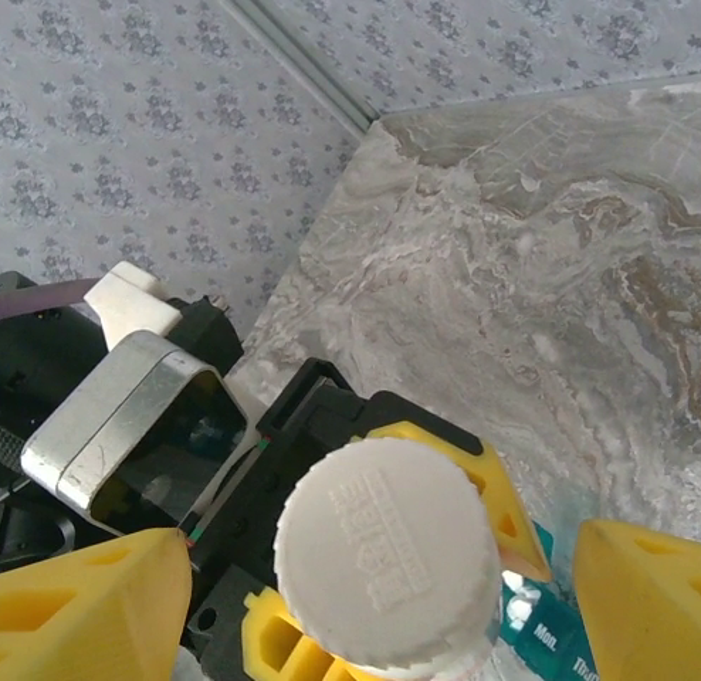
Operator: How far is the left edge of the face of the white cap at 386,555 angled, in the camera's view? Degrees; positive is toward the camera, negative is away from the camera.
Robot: -3
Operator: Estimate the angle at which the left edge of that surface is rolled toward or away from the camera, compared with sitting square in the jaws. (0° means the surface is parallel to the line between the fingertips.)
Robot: Away by 3 deg.
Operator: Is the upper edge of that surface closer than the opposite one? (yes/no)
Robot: No.
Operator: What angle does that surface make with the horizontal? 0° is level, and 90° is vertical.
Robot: 36 deg.
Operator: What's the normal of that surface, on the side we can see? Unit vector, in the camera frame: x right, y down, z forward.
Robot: (-0.11, -0.58, -0.81)
